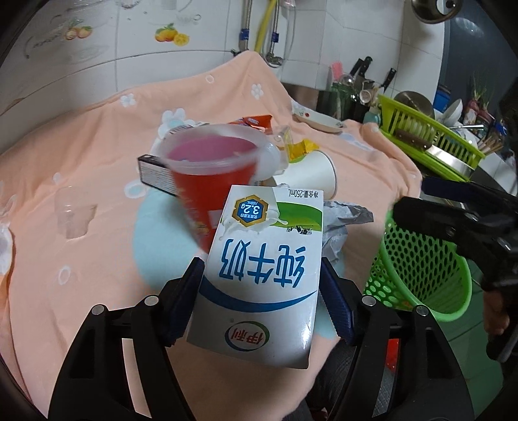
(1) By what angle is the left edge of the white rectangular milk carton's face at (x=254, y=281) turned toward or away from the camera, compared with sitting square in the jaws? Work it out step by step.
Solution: Normal (right, down, forward): [-0.13, -0.53, -0.84]
Line between the fingertips: [1.00, 0.01, 0.01]
Result: Away by 8 degrees
